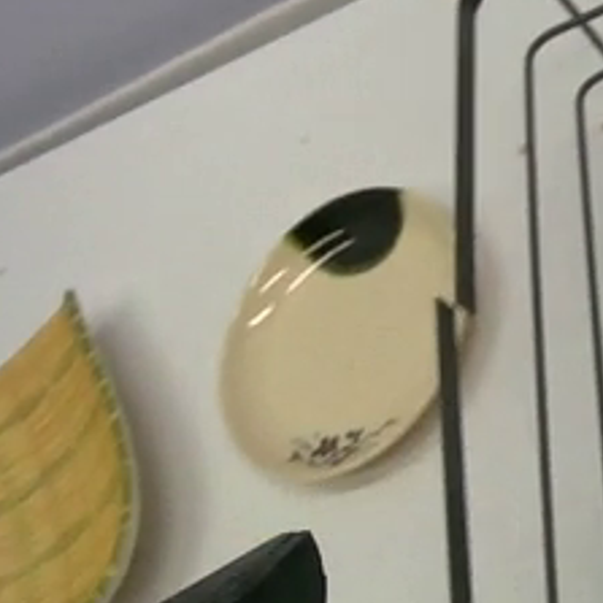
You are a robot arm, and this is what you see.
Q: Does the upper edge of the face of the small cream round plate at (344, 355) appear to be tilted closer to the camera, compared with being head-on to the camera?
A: No
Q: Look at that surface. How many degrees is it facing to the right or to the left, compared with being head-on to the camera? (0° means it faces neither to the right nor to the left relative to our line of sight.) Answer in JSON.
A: {"direction": "left", "degrees": 43}
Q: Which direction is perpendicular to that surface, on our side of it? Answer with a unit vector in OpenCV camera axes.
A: x=-0.66, y=-0.40, z=-0.64
